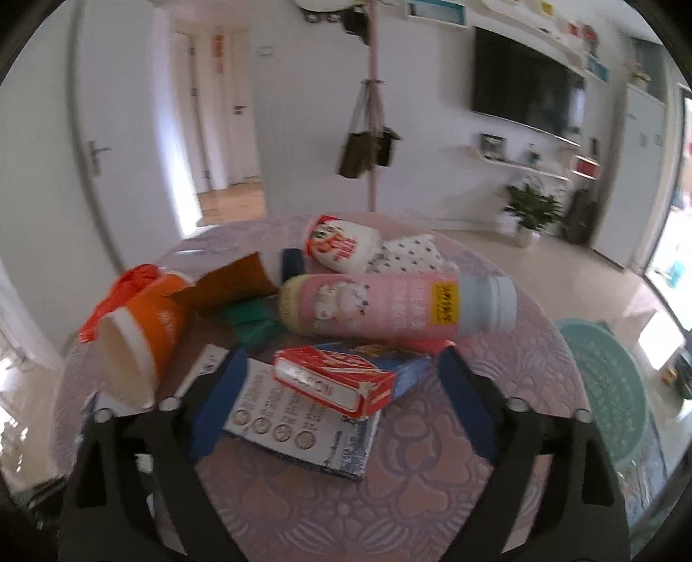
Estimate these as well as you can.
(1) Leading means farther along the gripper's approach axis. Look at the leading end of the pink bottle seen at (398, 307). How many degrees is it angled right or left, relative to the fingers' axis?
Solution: 69 deg left
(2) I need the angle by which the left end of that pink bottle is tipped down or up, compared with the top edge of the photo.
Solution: 0 deg
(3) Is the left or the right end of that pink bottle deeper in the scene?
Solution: left
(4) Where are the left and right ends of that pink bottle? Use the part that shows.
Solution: (279, 306) and (516, 304)
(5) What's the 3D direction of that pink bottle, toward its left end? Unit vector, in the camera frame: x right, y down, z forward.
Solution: x=-0.93, y=0.03, z=0.37
